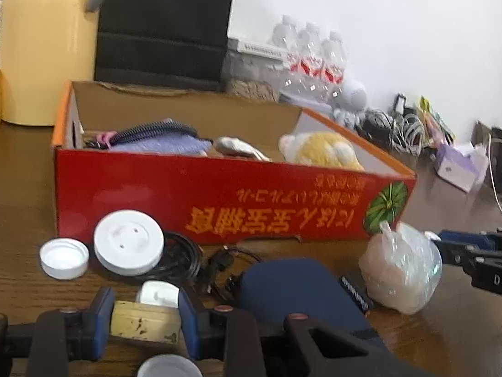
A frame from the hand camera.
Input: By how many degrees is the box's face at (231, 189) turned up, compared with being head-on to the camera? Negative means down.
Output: -34
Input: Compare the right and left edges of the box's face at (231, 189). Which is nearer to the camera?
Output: left
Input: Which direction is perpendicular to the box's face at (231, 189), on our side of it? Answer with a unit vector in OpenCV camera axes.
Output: x=0.41, y=0.51, z=-0.76
